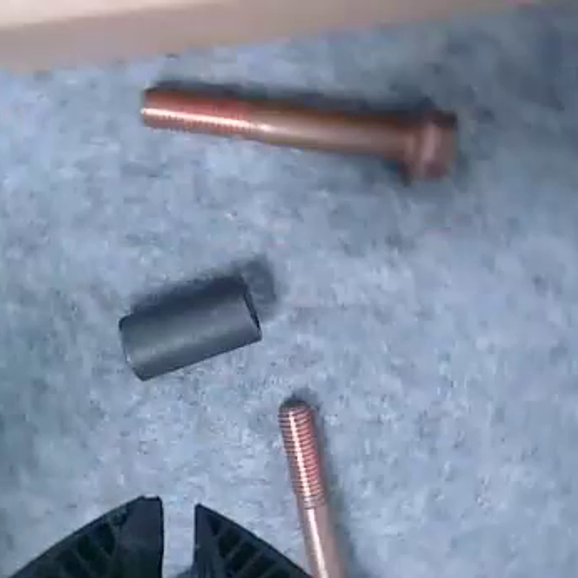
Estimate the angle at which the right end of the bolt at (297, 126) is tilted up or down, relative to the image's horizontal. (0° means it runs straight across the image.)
8 deg down
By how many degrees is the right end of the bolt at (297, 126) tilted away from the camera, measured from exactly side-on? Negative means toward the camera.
-3
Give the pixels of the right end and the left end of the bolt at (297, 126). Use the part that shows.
(456, 147) and (141, 105)
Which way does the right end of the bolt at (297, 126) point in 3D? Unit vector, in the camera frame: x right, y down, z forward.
[0.99, 0.16, -0.03]
